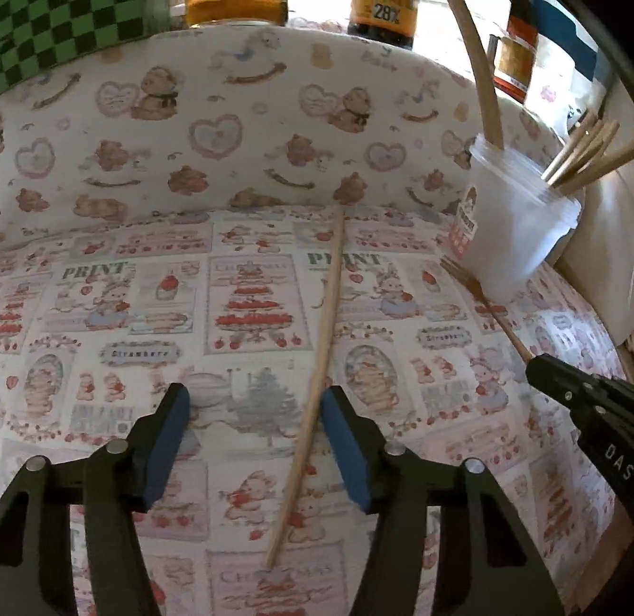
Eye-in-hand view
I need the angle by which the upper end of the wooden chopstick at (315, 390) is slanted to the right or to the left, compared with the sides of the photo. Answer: Right by 12°
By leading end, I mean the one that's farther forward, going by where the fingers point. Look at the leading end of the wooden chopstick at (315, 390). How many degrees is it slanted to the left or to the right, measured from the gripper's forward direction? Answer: Right by 20°
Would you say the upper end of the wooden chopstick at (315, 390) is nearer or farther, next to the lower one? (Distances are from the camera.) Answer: Farther
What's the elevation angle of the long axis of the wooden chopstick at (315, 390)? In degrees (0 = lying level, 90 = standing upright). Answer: 0°
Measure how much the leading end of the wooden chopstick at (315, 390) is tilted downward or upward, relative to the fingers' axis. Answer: Up by 37°
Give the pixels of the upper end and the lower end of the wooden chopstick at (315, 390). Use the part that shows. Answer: (342, 206) and (268, 568)
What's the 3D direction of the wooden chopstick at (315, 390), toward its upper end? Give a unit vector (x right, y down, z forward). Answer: [0.14, -0.74, 0.65]
